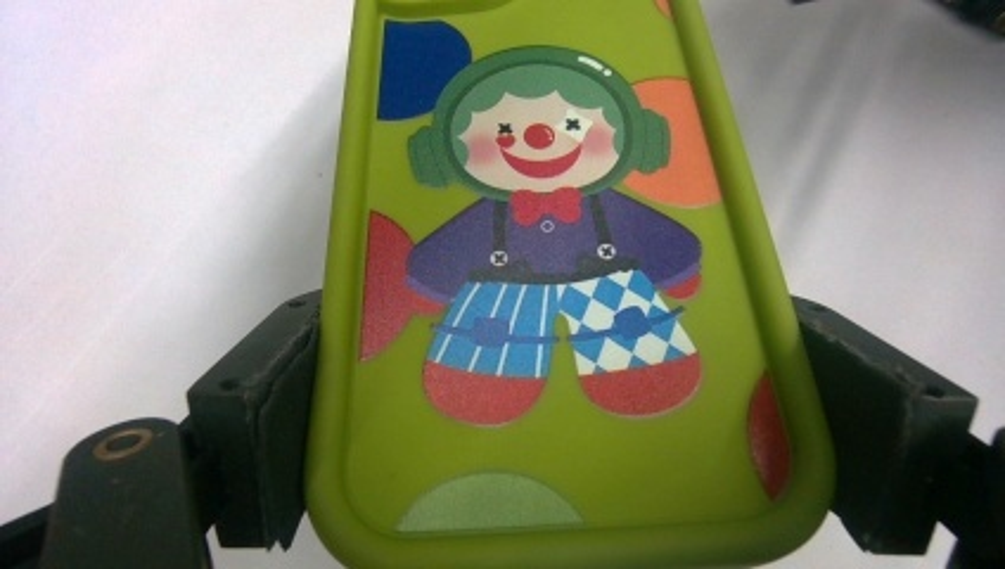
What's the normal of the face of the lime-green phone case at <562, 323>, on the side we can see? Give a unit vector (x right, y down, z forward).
(-0.02, -0.41, -0.91)
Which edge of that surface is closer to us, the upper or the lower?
the lower edge
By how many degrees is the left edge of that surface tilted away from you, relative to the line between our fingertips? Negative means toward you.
1
